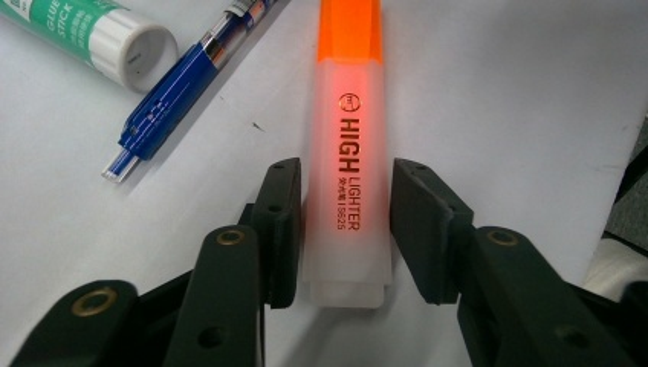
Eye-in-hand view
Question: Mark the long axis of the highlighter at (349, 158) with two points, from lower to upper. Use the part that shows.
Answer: (342, 307) and (357, 0)

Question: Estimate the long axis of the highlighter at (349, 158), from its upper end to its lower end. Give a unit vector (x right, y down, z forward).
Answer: (-0.06, 0.96, -0.27)

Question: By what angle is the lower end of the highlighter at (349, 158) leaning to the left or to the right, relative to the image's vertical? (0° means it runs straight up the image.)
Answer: 3° left

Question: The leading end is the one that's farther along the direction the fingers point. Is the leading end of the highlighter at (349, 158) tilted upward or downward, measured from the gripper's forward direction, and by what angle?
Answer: 56° up

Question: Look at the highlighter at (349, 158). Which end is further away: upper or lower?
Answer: upper

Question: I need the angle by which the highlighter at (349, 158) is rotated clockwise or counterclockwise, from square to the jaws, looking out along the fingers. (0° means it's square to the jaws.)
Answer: 4° CW

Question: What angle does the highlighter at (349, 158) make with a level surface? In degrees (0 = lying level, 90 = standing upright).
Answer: 4°

